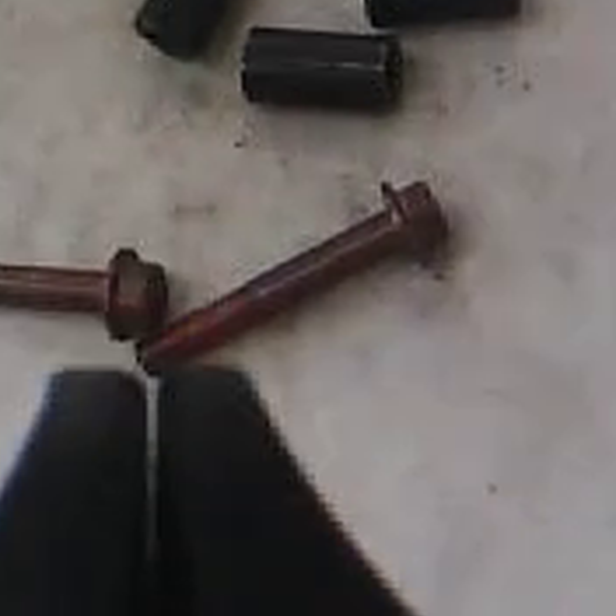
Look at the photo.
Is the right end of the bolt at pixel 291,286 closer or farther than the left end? Closer.
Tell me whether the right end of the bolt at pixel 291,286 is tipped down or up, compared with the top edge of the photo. Up.
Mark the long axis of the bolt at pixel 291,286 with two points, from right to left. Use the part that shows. 441,210 and 141,362
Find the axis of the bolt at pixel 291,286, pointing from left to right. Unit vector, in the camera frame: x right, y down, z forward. x=0.88, y=-0.44, z=-0.18
